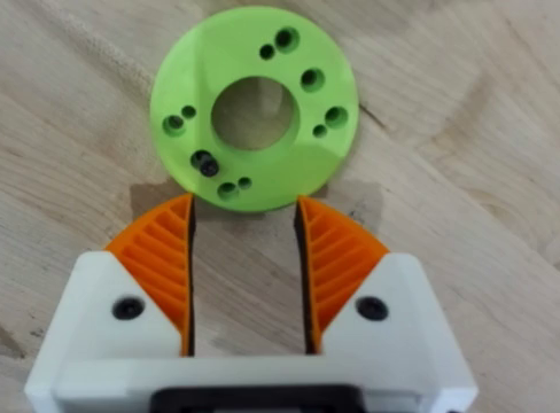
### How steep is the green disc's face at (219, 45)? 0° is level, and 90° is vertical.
1 degree

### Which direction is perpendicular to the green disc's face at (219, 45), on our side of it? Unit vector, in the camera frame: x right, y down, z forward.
[0.15, 0.42, -0.90]

